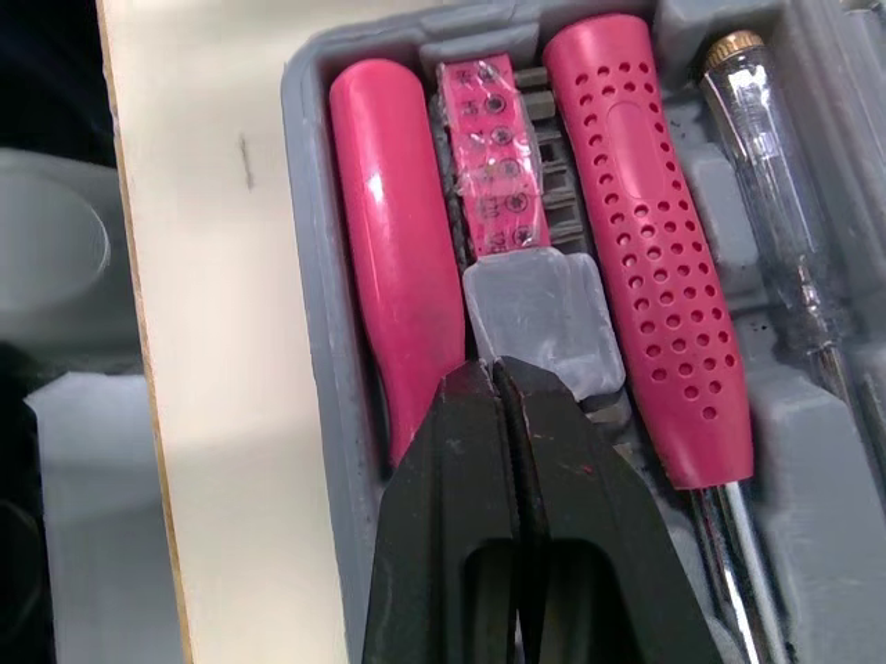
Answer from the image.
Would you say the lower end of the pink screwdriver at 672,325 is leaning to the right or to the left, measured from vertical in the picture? Right
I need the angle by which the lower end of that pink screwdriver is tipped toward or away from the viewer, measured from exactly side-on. 6° toward
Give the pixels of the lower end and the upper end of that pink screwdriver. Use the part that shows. 762,663 and 587,18
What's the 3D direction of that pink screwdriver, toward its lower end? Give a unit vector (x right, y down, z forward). [0.20, 0.97, -0.16]
